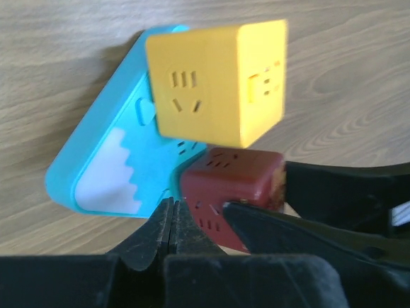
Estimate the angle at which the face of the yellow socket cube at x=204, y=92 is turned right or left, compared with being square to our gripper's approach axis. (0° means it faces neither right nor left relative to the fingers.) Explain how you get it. Normal (right, down, forward): [-0.55, 0.41, -0.73]
Fingers: [-0.05, -0.73, 0.68]
Result: Left by 38 degrees
